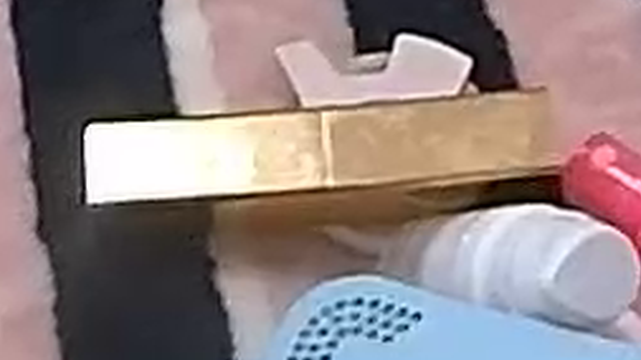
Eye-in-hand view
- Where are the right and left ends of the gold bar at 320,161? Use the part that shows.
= 556,153 and 84,161
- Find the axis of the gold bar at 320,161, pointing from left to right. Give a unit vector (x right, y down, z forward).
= x=1.00, y=-0.02, z=0.03
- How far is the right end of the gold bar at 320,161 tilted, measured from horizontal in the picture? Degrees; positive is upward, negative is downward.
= 1
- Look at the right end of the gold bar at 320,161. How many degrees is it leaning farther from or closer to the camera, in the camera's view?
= 2 degrees farther
